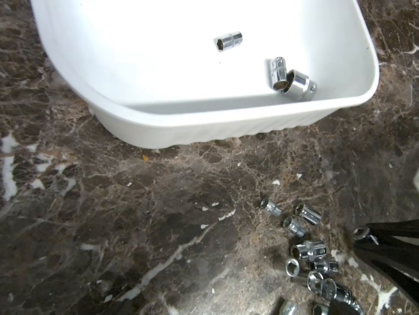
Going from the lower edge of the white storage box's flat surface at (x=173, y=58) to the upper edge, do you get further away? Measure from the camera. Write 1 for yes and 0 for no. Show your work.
Normal (right, down, forward): [0.26, -0.33, -0.91]
Result: 1
